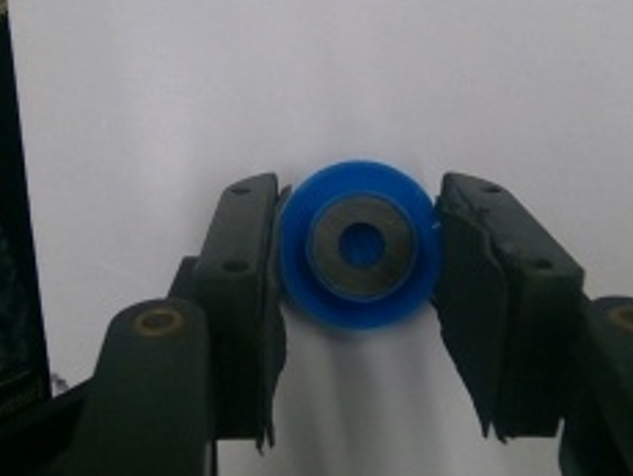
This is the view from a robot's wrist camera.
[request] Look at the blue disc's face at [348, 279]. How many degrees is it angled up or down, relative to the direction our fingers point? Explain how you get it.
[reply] Normal (right, down, forward): x=0.00, y=0.14, z=-0.99
Fingers: x=-0.02, y=-0.39, z=0.92
Result: 15 deg up
